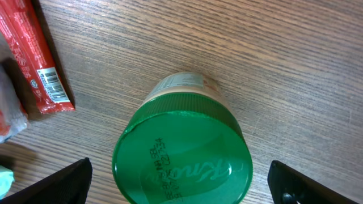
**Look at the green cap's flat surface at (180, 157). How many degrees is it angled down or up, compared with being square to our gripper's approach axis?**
up by 8°

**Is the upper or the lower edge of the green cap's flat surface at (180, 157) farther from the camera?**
lower

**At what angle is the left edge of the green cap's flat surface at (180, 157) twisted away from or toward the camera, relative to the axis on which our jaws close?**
away by 3°

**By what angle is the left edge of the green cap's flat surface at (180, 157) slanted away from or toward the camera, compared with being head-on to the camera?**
away by 3°

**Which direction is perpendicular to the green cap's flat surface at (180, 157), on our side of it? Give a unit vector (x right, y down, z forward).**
x=-0.04, y=0.28, z=-0.96

